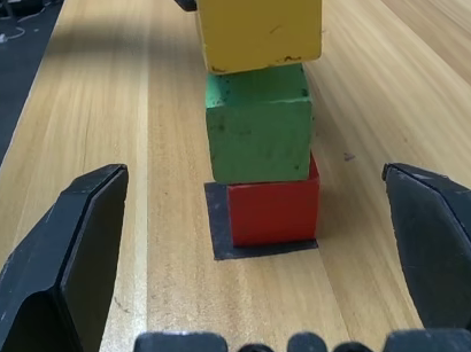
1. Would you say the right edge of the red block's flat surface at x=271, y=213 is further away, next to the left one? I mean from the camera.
Yes
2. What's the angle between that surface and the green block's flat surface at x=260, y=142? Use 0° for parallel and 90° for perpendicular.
2 degrees
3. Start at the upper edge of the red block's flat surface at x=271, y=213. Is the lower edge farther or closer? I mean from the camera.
Farther
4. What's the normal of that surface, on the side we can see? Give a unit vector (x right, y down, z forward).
x=0.10, y=0.63, z=-0.77
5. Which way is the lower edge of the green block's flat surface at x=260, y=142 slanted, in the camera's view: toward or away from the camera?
Away from the camera
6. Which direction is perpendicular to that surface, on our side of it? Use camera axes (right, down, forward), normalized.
x=0.06, y=0.64, z=-0.76
